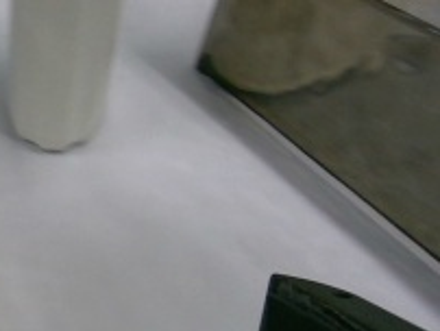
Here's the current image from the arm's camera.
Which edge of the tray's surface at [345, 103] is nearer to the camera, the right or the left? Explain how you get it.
Normal (right, down, forward): (-0.75, 0.27, -0.61)
Result: right
